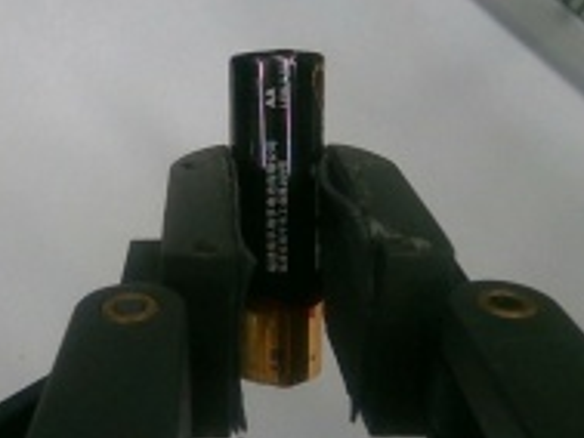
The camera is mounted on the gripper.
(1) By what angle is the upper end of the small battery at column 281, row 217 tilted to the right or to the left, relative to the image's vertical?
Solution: to the left by 3°
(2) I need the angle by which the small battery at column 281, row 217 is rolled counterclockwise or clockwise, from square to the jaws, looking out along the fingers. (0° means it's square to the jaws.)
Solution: counterclockwise by 4°
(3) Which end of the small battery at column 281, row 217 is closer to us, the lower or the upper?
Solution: the upper end
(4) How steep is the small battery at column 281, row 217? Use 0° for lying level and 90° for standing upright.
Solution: 22°
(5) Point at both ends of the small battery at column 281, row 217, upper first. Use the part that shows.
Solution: column 272, row 51 and column 289, row 383
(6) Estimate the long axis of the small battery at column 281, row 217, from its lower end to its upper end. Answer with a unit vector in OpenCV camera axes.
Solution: x=-0.04, y=-0.96, z=-0.26
